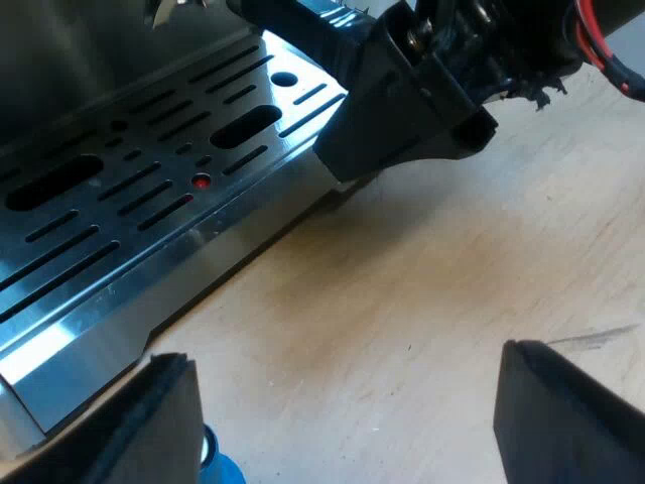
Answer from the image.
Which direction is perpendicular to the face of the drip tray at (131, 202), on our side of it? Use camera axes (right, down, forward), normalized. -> [0.11, -0.67, -0.73]
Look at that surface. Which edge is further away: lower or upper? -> The upper edge.
